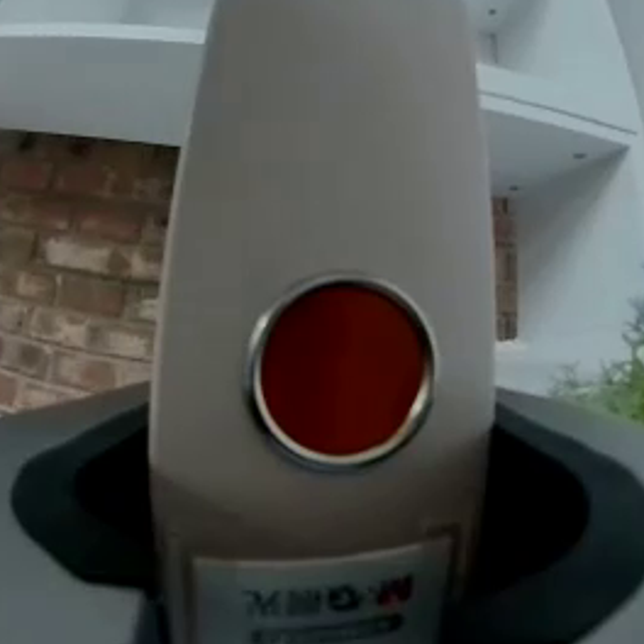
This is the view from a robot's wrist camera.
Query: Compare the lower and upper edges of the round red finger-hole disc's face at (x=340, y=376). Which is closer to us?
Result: upper
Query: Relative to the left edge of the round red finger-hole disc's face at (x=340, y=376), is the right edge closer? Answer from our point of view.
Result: no
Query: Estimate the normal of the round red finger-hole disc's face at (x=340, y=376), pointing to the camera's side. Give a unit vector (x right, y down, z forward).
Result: [0.19, 0.15, -0.97]
